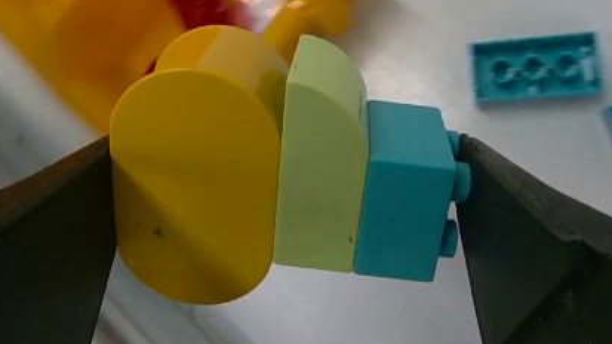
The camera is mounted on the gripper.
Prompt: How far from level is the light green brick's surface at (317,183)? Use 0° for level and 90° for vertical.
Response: 31 deg.

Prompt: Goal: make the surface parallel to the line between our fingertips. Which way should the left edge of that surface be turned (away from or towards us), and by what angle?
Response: 0 deg.

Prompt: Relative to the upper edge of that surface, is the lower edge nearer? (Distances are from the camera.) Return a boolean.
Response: False

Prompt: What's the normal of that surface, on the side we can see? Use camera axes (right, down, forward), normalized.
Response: [-0.02, 0.46, -0.89]

